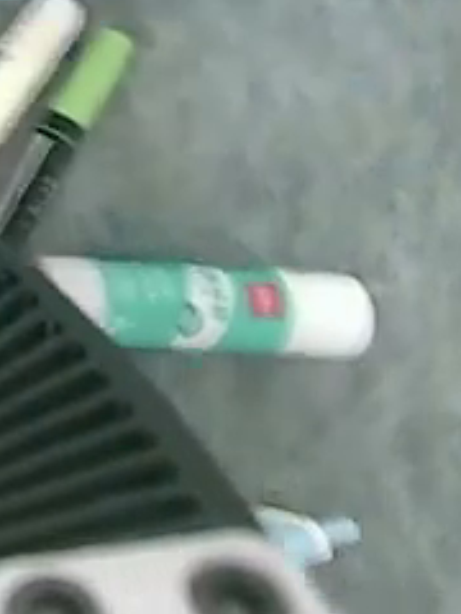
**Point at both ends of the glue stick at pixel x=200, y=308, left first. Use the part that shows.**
x=40, y=290 and x=375, y=327

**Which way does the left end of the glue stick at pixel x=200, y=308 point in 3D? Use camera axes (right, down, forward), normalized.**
x=-0.83, y=-0.06, z=-0.55

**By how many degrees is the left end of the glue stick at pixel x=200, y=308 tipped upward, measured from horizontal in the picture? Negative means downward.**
6

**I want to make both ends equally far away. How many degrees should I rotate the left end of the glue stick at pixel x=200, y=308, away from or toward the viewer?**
Turn it away from the viewer by 33 degrees

